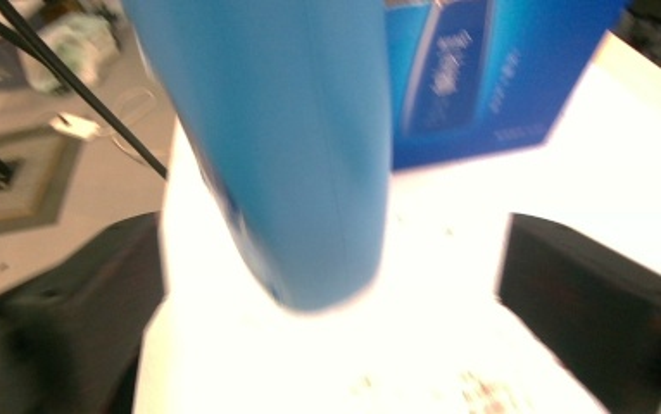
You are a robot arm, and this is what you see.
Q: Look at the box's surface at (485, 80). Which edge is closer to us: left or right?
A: the left edge
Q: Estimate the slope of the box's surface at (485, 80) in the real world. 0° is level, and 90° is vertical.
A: 90 degrees
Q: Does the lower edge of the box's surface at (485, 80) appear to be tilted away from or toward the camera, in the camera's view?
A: away from the camera
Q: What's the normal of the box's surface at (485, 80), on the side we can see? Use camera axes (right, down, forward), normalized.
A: x=0.18, y=0.77, z=-0.62
